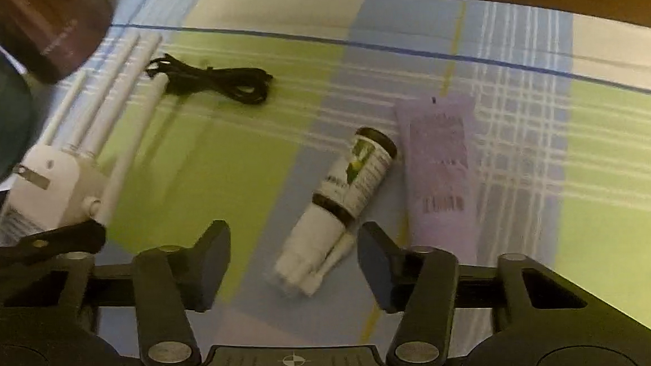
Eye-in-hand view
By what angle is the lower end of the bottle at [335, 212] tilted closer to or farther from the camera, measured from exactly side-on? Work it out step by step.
Ends: lower [287, 290]; upper [382, 132]
Axis, upper to lower (right, down, forward): [-0.51, 0.85, -0.10]
Result: 3° closer
